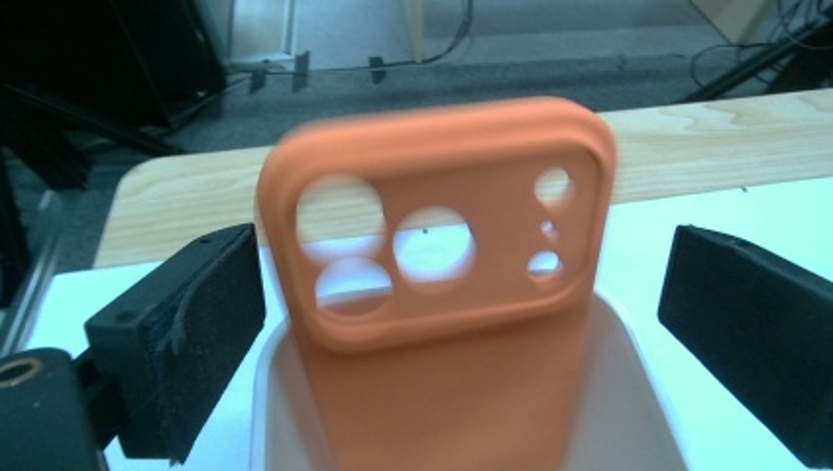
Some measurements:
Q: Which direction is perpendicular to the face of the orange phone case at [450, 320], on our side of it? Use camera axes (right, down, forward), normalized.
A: x=0.13, y=0.52, z=-0.85
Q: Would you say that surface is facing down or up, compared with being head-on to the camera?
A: down
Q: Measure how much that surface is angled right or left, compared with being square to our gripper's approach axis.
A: right by 8°
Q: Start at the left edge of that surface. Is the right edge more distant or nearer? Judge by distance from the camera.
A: more distant
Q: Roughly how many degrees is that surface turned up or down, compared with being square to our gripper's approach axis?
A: down by 13°
